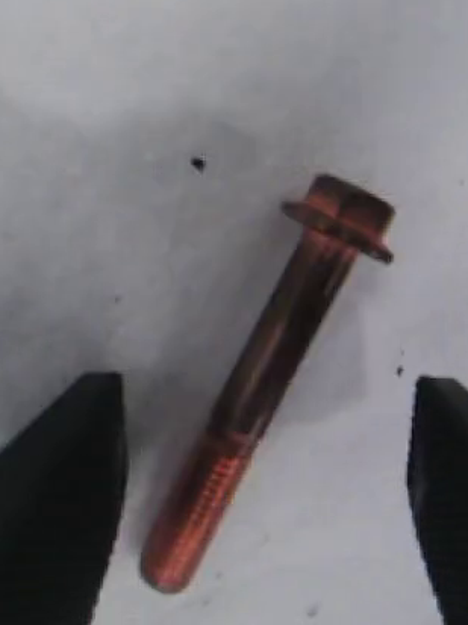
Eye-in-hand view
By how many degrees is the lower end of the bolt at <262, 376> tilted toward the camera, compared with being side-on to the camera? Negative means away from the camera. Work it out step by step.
Ends: lower <153, 589>; upper <359, 187>
Axis, upper to lower (right, down, forward): x=-0.46, y=0.88, z=0.08
Result: -9
